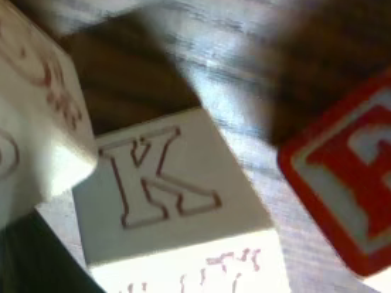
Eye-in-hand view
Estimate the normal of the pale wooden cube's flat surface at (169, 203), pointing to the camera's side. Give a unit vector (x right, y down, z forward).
x=-0.16, y=-0.68, z=-0.72
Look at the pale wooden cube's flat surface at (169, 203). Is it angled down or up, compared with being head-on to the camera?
up
